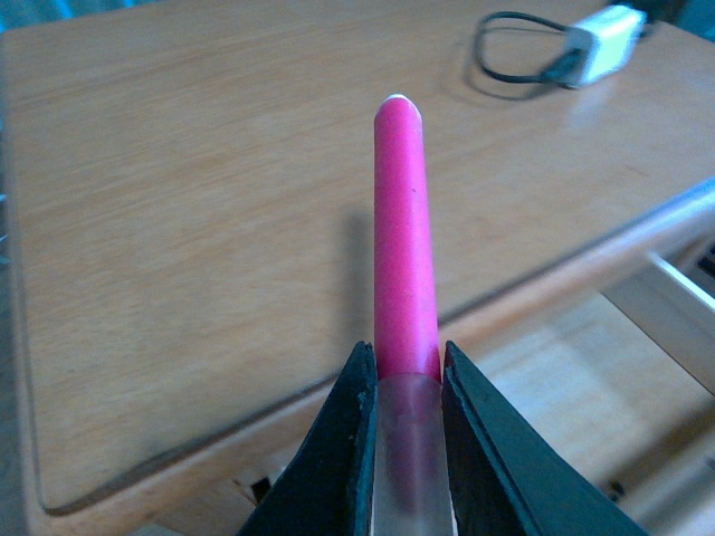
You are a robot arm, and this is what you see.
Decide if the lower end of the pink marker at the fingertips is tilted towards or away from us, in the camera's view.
Towards.
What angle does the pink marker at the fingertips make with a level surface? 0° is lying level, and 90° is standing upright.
6 degrees.
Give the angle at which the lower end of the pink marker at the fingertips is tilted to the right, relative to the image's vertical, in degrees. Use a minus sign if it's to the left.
2
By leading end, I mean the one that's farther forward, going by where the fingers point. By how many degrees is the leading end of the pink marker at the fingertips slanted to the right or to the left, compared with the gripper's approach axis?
Right by 1 degree.
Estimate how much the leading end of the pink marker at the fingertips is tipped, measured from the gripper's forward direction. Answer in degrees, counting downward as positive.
-27
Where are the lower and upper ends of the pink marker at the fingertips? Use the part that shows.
(406,381) and (395,95)
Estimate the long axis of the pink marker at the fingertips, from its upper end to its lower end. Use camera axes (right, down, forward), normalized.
x=-0.02, y=0.83, z=-0.56
